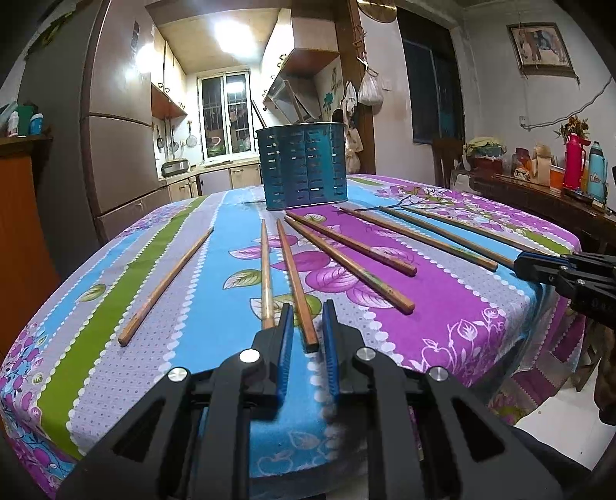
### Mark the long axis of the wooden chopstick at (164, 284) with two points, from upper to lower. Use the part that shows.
(214, 227) and (120, 345)

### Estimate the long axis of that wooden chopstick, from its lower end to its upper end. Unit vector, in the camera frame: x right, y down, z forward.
[-0.07, -0.39, 0.92]

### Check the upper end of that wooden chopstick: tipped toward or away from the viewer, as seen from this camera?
Away from the viewer.

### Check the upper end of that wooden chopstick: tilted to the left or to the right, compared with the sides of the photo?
To the right.

